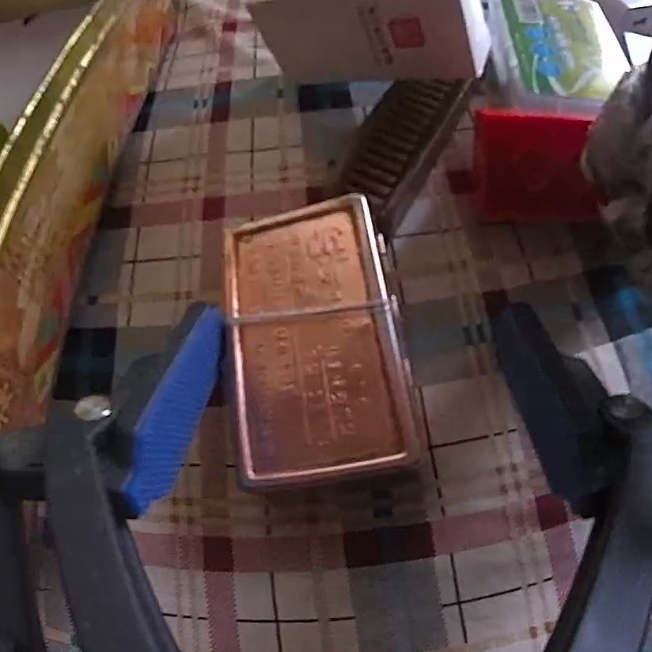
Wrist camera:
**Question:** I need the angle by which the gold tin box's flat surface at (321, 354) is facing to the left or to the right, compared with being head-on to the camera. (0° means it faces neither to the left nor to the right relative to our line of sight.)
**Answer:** Left by 9 deg.

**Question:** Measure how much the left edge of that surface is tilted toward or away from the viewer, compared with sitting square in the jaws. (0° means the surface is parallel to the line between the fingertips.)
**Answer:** Away by 5 deg.

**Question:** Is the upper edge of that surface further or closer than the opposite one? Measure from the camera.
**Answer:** Further.

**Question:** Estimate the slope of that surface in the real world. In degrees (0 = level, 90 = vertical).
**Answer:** 3 deg.

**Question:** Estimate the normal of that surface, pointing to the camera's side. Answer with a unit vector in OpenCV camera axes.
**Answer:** x=-0.14, y=-0.36, z=-0.92

